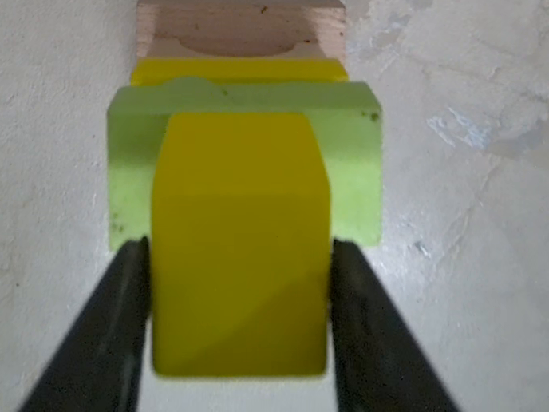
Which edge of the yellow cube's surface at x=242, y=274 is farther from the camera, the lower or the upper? The lower edge
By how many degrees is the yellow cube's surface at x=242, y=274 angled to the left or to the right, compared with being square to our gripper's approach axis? To the left by 1°
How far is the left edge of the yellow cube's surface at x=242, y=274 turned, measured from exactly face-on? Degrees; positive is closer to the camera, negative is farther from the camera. 0
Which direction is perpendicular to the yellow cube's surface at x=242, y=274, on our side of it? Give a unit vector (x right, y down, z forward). [0.06, 0.46, -0.89]
